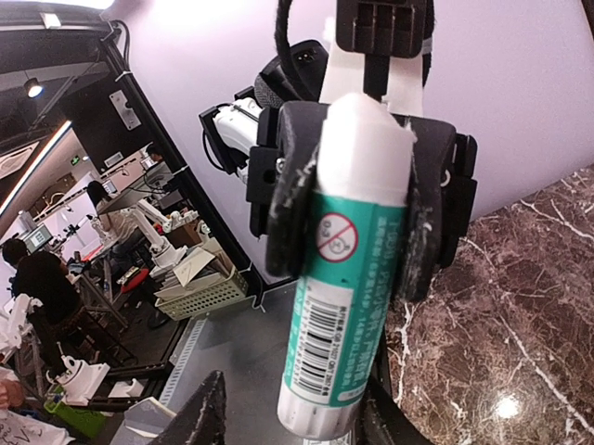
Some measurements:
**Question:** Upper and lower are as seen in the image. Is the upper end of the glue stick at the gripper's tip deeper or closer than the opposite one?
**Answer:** Closer.

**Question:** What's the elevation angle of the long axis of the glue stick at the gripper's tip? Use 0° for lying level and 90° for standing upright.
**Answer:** 53 deg.

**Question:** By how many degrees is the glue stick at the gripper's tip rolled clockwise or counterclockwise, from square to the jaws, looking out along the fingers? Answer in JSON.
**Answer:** {"direction": "CW", "degrees": 7}

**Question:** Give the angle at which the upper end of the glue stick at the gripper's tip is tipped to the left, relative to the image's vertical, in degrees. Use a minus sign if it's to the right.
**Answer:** -9

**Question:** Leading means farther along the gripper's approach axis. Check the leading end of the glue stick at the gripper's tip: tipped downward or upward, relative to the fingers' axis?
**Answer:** Up.

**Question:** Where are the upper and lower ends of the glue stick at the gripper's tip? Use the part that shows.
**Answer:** (368,94) and (313,439)

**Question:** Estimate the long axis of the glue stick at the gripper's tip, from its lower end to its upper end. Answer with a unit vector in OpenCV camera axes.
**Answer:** [0.11, -0.98, -0.16]

